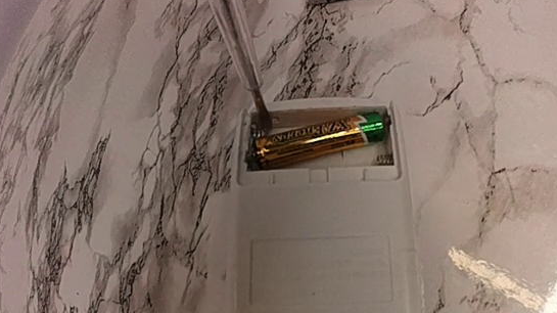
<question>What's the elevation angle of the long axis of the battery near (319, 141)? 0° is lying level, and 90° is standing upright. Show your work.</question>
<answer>Ends: left (248, 160); right (390, 124)
Axis, right to left (right, down, forward): x=-0.97, y=0.26, z=0.03
Up: x=-0.41, y=-0.26, z=-0.88
Result: 17 deg</answer>
